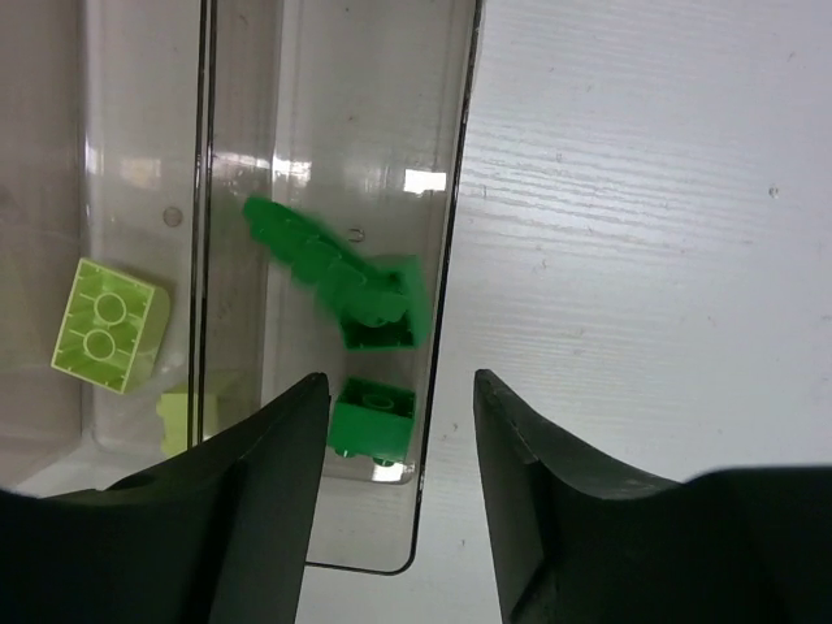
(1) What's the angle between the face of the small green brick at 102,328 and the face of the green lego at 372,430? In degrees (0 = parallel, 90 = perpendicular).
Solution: 2 deg
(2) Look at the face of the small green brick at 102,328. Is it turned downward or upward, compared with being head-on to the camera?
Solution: Downward
